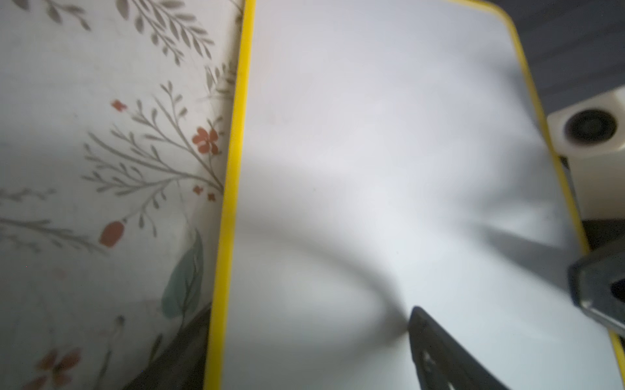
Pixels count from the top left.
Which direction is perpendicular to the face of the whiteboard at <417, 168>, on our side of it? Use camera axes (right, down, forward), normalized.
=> x=0.16, y=-0.24, z=-0.96
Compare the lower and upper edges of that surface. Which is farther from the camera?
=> Upper
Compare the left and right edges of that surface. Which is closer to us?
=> Left
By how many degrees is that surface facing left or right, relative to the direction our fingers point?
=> 12° right
